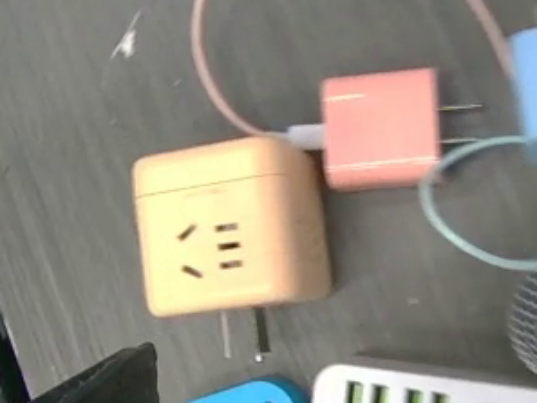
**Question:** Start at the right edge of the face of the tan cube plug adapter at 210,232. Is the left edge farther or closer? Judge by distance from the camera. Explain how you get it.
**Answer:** Normal (right, down, forward): x=-0.31, y=-0.10, z=-0.94
Result: Farther

